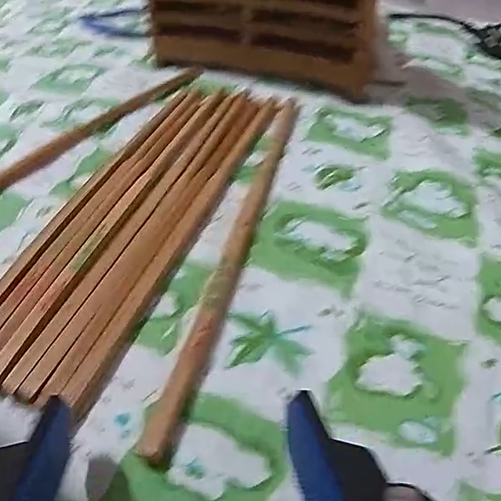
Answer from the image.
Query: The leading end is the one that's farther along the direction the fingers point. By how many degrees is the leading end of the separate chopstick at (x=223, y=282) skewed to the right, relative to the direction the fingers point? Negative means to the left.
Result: 23
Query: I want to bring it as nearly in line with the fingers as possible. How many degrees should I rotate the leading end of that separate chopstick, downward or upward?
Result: Turn it down by 35 degrees.
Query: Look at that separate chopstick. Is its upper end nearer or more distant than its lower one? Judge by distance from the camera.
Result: More distant.
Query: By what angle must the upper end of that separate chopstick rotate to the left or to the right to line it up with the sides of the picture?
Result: Turn it left by 21 degrees.
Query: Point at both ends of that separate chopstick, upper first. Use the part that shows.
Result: (x=292, y=98) and (x=150, y=465)
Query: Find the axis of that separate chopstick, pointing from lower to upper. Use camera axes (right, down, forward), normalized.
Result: x=0.24, y=-0.67, z=0.70
